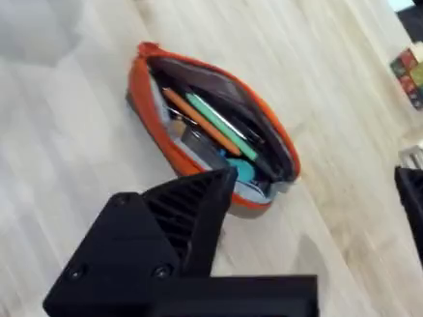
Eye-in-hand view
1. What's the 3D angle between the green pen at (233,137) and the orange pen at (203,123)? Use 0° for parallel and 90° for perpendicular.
5 degrees.
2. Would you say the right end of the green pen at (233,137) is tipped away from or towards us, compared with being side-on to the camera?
Towards us.
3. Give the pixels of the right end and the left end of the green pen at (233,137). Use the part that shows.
(277,178) and (187,93)
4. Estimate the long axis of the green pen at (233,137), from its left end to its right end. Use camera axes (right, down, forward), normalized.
(0.70, 0.69, -0.16)
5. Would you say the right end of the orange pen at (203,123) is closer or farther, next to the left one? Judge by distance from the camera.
Closer.
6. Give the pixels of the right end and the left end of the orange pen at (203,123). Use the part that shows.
(239,155) and (163,88)
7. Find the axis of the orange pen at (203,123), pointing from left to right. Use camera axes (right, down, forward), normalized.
(0.74, 0.67, -0.08)
